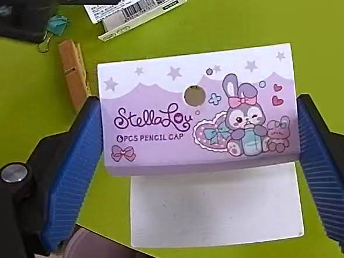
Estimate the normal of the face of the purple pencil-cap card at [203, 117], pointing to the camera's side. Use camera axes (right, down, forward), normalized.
[-0.17, 0.02, -0.98]
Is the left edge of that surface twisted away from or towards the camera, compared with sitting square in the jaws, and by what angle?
6 deg away from the camera
